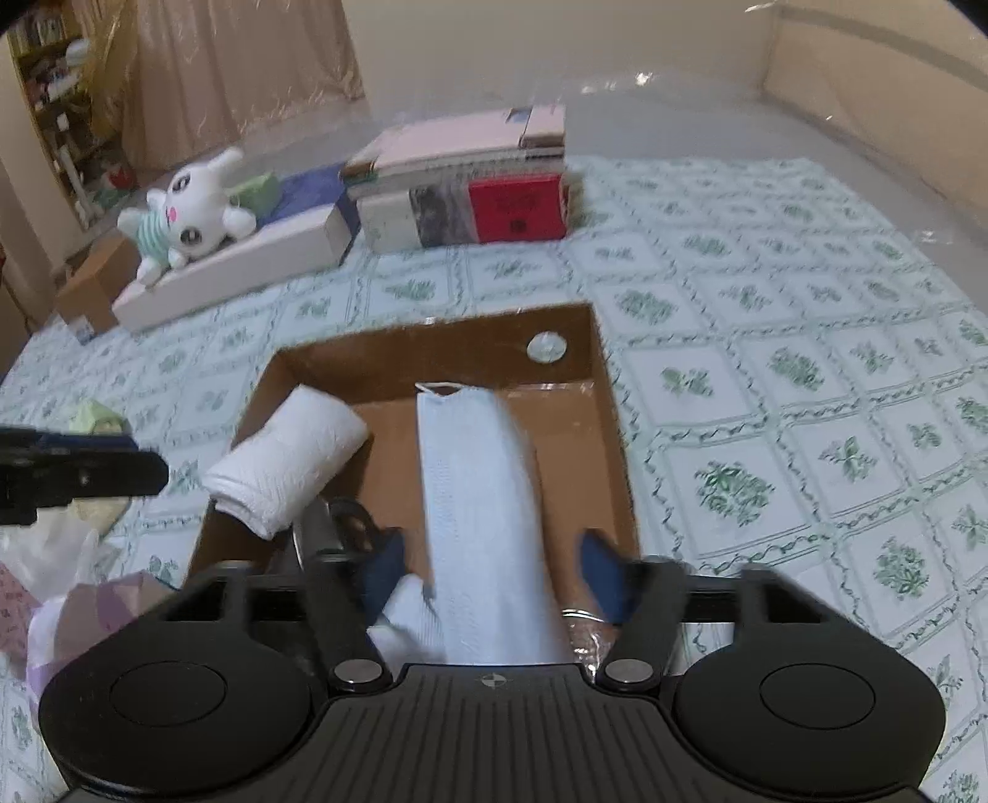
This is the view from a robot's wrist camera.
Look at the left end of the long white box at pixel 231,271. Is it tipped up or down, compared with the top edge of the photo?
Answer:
Down
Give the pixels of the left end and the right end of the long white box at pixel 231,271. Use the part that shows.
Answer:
118,325 and 349,228
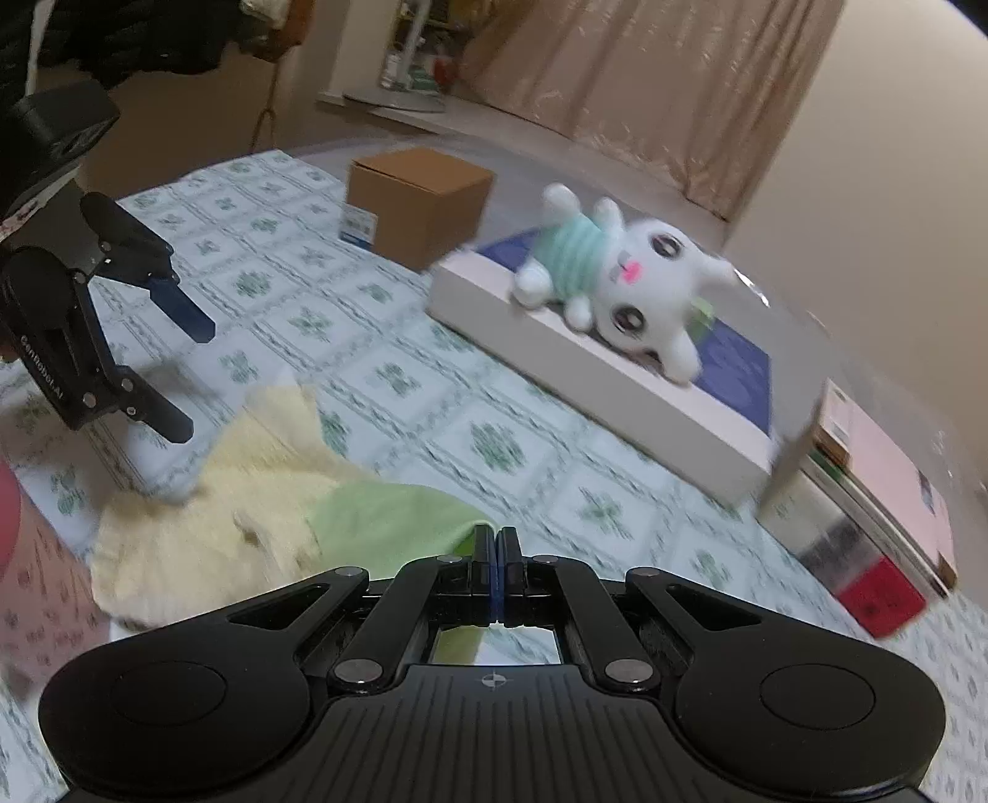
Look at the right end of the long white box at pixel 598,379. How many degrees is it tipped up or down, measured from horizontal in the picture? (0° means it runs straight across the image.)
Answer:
32° down
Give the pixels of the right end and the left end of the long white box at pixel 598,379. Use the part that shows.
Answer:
762,488 and 426,280
